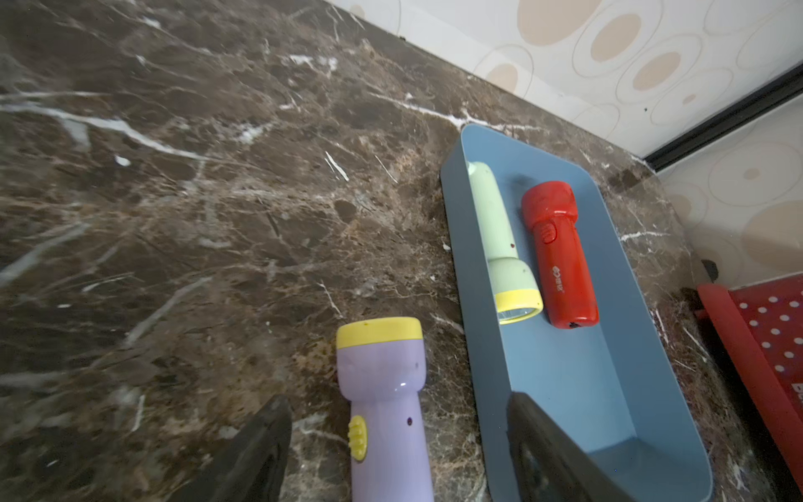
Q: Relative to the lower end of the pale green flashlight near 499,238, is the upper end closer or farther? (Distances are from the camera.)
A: Farther
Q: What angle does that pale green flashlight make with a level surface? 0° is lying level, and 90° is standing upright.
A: 6°
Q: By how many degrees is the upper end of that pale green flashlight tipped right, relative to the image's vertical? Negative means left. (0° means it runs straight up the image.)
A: -16
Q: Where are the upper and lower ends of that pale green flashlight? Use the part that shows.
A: 476,159 and 523,320
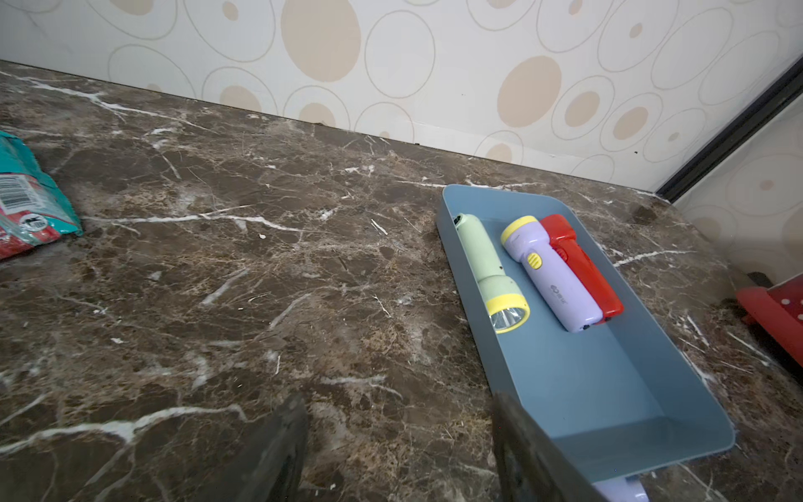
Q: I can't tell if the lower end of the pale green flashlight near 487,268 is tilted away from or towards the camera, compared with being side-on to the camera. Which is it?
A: Towards the camera
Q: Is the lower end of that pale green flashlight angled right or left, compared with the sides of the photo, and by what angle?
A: 25° right
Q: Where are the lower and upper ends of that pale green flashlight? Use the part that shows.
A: 515,328 and 461,213
